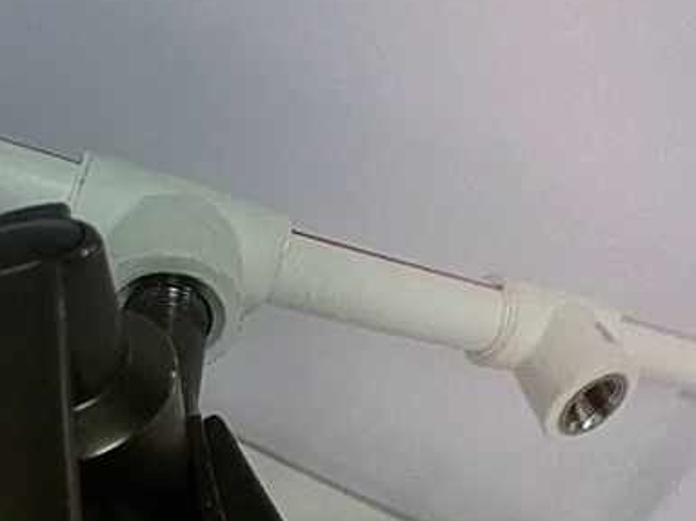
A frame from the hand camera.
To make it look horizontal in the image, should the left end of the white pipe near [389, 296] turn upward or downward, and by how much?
turn it down by 15°
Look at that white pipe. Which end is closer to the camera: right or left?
left
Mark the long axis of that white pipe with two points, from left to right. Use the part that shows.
[278, 266] and [501, 325]
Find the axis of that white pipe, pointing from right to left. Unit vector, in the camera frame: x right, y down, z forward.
(-0.84, -0.25, -0.48)
